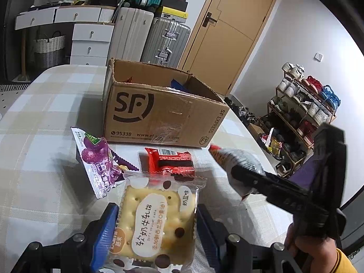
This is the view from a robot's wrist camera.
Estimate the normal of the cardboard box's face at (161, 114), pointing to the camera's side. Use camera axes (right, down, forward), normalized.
[0.31, 0.66, -0.68]

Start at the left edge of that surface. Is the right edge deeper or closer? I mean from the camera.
deeper

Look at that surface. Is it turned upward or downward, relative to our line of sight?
down

